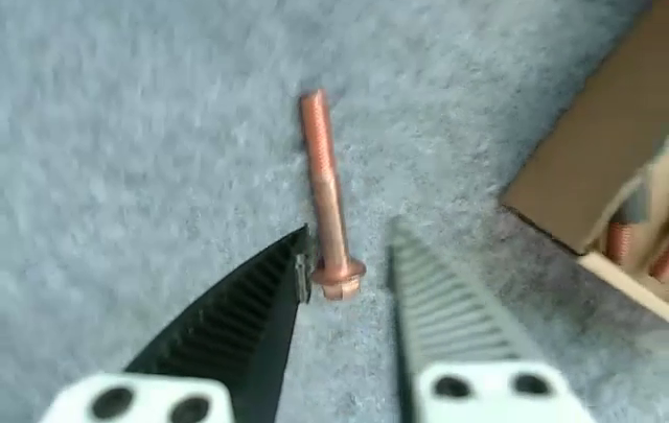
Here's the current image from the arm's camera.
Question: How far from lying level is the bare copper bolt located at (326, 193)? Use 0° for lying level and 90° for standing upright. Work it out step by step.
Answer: Ends: lower (341, 299); upper (312, 90)
Axis, upper to lower (right, down, forward): [0.13, 0.92, 0.38]
Up: [0.15, 0.35, -0.92]
Result: 0°

